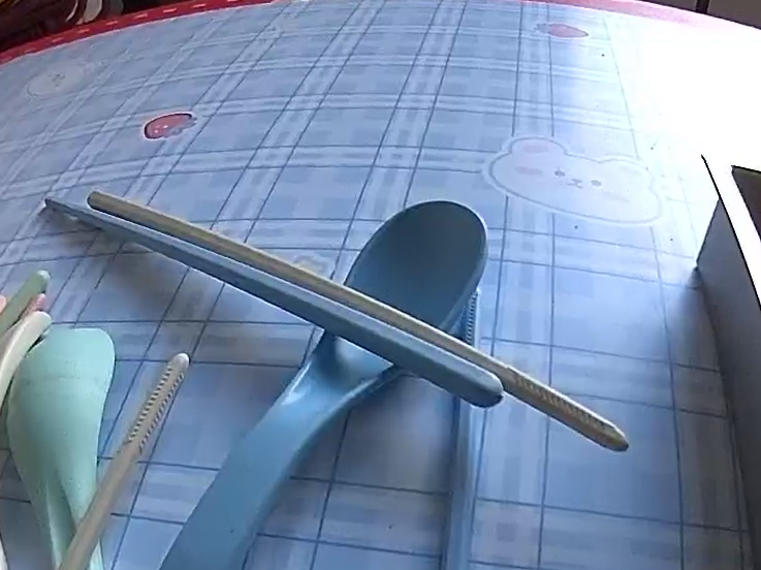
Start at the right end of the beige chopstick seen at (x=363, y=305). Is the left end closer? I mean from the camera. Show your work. Ends: left (x=88, y=195); right (x=630, y=441)
Axis, right to left (right, down, forward): [-0.77, -0.34, 0.54]
Result: No
